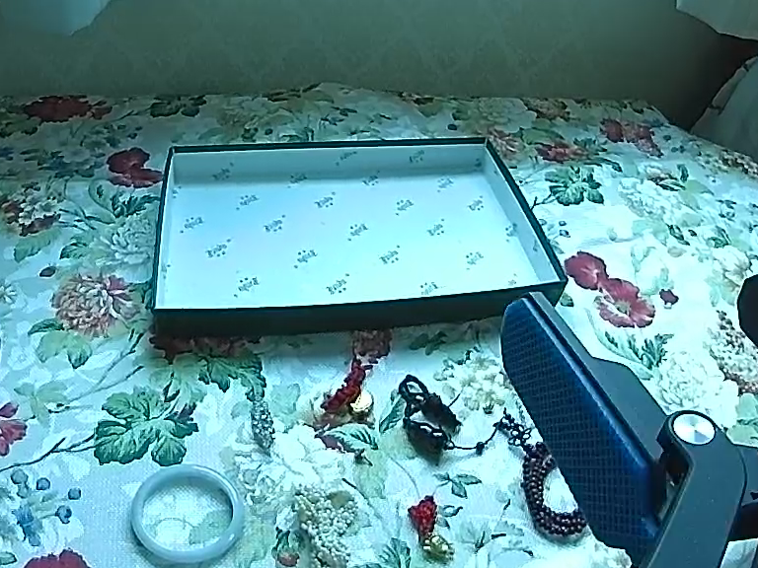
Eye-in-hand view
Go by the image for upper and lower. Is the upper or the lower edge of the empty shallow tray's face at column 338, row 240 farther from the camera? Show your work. Normal (right, down, forward): x=0.13, y=-0.67, z=-0.73
Result: Upper.
